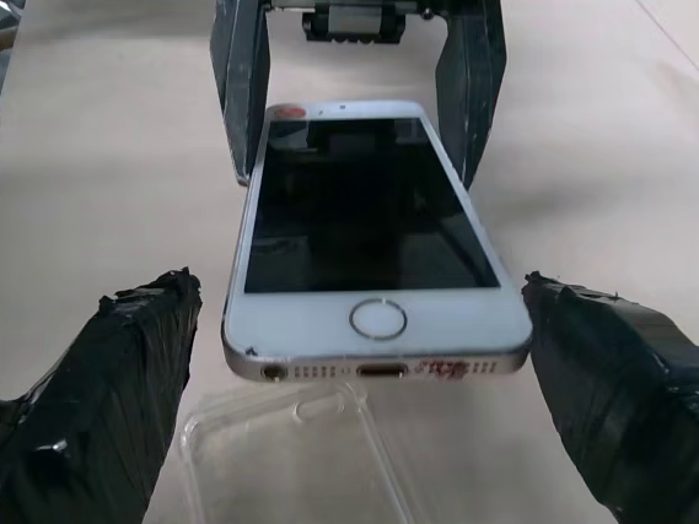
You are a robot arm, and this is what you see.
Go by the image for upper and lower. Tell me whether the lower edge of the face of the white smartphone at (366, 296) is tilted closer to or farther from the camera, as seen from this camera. Closer to the camera
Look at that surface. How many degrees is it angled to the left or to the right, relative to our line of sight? To the right by 3 deg
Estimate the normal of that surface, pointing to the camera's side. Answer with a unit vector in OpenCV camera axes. x=0.01, y=-0.73, z=-0.68
